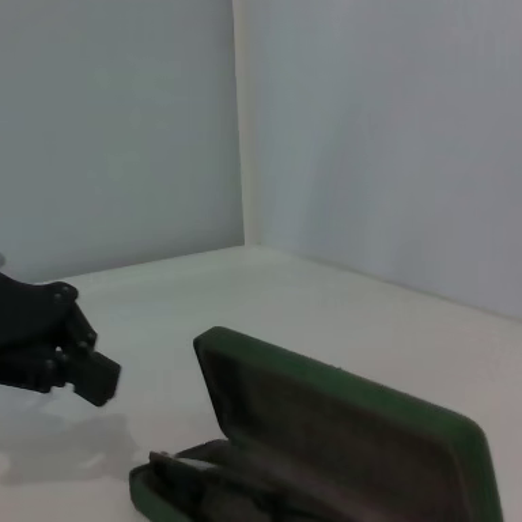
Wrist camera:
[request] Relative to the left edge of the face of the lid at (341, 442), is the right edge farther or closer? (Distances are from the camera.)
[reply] Closer.
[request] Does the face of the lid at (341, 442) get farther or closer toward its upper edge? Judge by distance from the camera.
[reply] Closer.
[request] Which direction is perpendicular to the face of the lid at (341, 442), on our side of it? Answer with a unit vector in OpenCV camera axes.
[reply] [-0.70, 0.43, -0.57]
